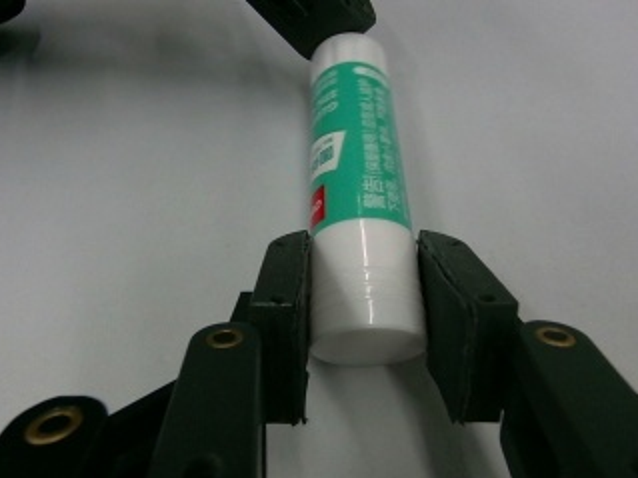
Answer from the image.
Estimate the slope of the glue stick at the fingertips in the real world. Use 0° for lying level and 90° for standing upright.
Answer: 3 degrees
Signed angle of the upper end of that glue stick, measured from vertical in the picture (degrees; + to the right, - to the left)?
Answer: -5
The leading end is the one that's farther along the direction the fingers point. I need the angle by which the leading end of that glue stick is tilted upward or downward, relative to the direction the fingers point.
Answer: 43 degrees up
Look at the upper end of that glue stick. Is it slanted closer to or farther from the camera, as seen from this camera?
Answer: Farther
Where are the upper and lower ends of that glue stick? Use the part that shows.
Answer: <345, 34> and <371, 363>
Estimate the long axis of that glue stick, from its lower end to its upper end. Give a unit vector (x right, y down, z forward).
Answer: x=-0.02, y=-0.87, z=0.49
